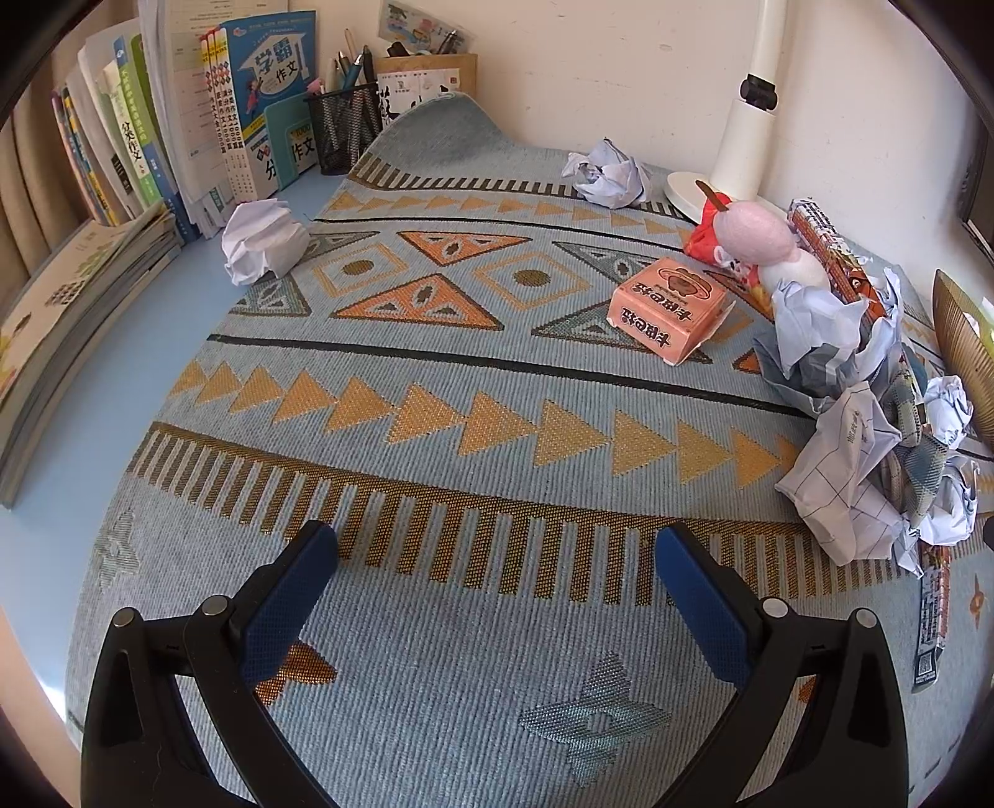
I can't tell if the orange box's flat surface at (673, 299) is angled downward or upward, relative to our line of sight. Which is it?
Upward.
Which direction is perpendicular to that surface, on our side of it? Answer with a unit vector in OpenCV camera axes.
x=0.00, y=-0.59, z=-0.81
